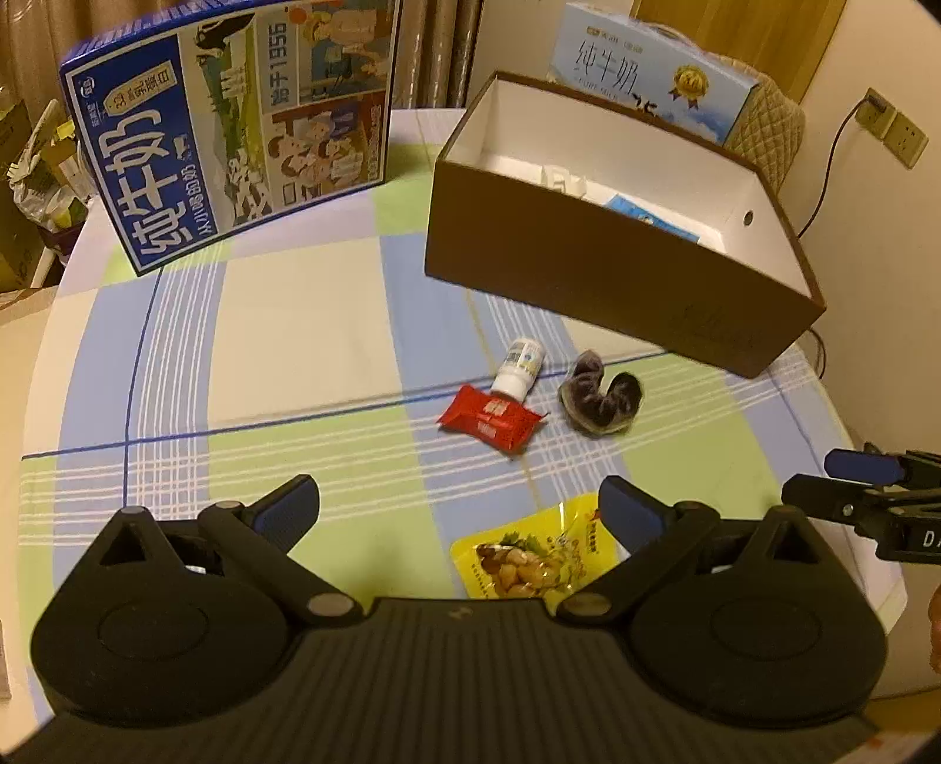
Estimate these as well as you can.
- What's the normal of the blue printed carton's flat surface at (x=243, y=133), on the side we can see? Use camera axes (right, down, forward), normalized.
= x=0.58, y=0.76, z=-0.30
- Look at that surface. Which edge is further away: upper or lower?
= Lower
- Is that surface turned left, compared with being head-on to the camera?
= No
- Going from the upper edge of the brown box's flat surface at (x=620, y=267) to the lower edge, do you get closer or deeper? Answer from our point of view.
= Deeper
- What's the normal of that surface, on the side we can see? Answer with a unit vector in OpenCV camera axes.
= x=-0.22, y=0.83, z=-0.51
